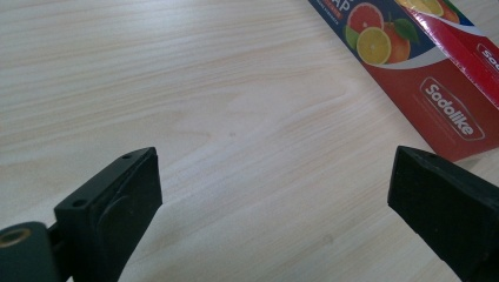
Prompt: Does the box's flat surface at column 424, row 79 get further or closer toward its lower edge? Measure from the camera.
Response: further

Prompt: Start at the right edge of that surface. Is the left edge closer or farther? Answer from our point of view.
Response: farther

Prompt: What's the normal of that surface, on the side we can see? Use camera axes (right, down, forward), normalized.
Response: [-0.81, 0.36, -0.46]

